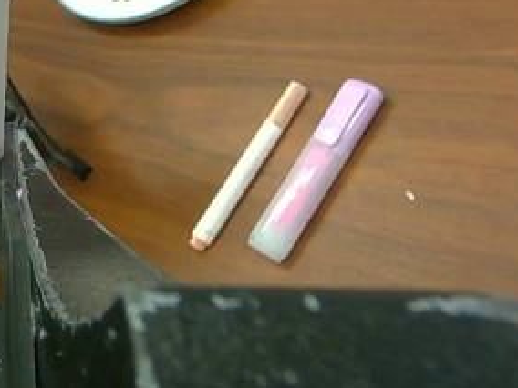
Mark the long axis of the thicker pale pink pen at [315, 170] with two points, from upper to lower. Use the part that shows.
[369, 82] and [262, 255]

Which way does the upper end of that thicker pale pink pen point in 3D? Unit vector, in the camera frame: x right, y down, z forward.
x=0.52, y=-0.86, z=0.01

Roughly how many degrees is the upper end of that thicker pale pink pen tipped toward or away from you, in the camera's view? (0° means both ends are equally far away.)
4° away from me

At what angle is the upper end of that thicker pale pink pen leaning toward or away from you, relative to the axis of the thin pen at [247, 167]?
2° toward me

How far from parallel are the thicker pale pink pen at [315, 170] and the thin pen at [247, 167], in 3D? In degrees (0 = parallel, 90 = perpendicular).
2°

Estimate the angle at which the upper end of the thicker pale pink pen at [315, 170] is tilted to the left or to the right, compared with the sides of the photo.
32° to the right

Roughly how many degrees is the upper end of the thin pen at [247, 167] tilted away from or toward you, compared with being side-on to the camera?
4° away from me

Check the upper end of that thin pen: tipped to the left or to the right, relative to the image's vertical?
To the right

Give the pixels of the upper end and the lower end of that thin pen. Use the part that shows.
[300, 85] and [195, 248]

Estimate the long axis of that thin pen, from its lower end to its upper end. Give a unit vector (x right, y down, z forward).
x=0.53, y=-0.85, z=0.05

